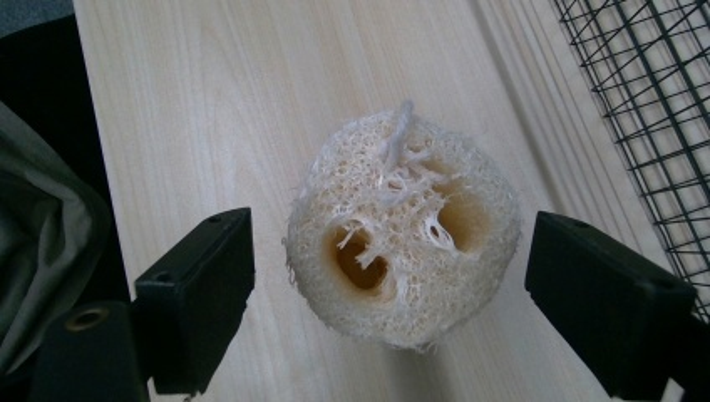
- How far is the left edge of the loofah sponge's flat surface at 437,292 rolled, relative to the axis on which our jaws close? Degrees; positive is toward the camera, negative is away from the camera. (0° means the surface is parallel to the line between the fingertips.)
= -2
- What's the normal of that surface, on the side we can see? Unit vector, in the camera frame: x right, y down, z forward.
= x=-0.03, y=0.04, z=-1.00
